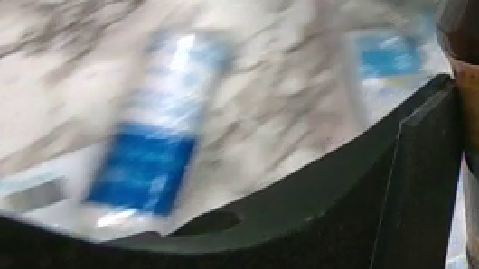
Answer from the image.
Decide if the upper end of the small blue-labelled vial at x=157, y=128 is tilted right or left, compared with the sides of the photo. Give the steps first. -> Ends: upper x=192, y=24; lower x=119, y=242
Result: right
